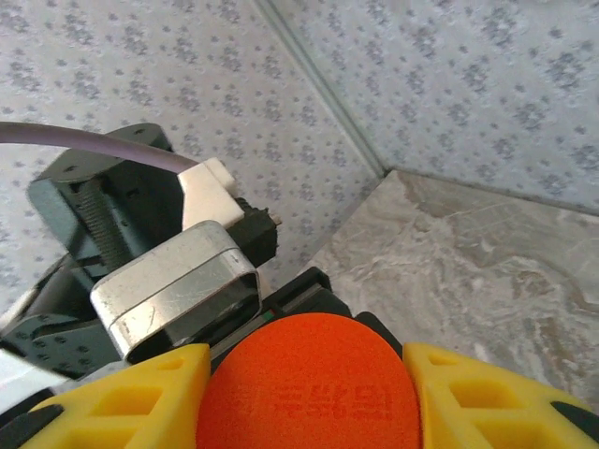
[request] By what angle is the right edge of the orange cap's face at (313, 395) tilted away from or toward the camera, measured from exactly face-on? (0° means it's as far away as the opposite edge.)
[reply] toward by 8 degrees
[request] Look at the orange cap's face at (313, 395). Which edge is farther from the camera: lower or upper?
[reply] upper
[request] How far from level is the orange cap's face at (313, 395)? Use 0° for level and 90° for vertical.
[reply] 28 degrees
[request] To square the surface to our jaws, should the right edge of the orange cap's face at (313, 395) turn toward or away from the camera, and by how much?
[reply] turn it away from the camera by 8 degrees
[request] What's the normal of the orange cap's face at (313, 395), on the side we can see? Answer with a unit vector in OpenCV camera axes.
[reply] [-0.15, -0.73, -0.66]
